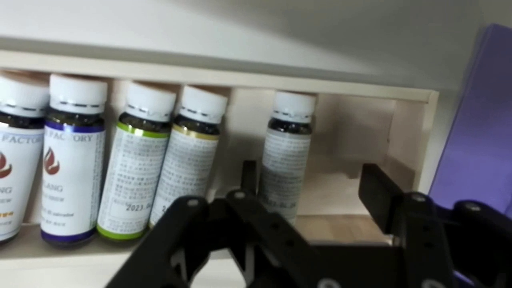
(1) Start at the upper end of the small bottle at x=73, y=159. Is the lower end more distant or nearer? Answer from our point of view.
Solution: More distant.
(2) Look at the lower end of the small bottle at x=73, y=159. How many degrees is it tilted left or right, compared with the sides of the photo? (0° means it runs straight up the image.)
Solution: Left by 3°.
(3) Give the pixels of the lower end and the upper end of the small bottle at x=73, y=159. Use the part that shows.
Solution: x=68, y=245 and x=78, y=75
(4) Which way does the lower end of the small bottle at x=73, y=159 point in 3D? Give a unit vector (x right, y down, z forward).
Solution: [-0.21, 0.94, 0.25]
